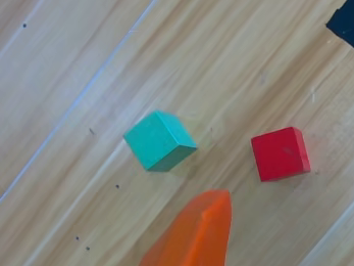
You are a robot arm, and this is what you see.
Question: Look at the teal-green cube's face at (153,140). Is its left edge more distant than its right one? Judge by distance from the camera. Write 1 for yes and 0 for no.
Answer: 1

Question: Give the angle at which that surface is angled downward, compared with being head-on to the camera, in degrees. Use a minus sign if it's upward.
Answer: -6

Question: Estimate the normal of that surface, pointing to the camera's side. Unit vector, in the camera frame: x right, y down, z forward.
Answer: x=-0.44, y=-0.11, z=-0.89

